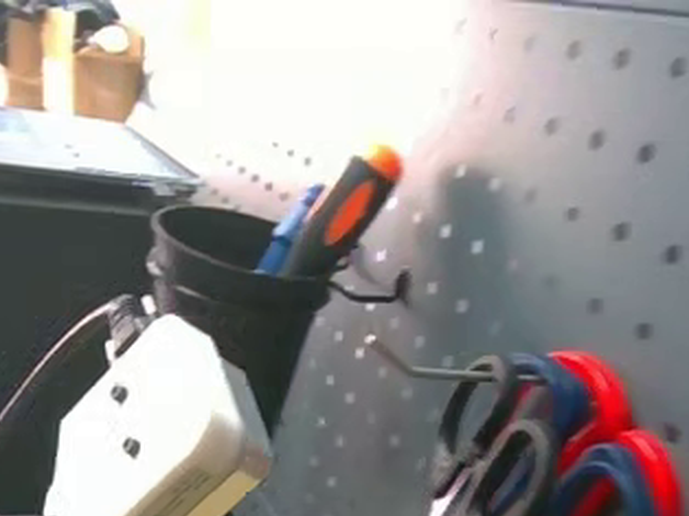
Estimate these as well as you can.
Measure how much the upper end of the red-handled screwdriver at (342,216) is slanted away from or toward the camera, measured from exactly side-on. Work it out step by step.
Ends: upper (392,149); lower (293,281)
Axis, lower to upper (right, down, forward): (0.62, -0.78, -0.07)
Result: 2 degrees toward the camera
